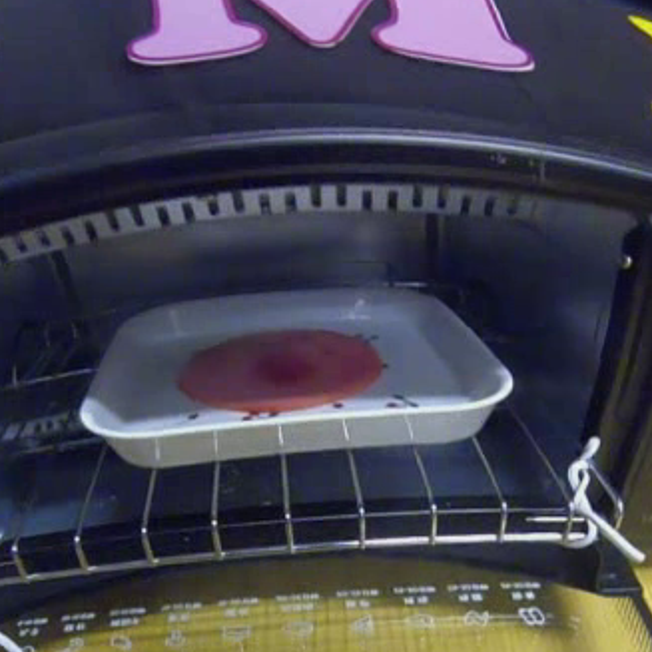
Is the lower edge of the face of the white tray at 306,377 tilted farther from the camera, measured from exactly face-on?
No
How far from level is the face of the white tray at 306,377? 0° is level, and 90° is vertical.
0°
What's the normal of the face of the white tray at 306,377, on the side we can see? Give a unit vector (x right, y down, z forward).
x=-0.05, y=-0.92, z=-0.40
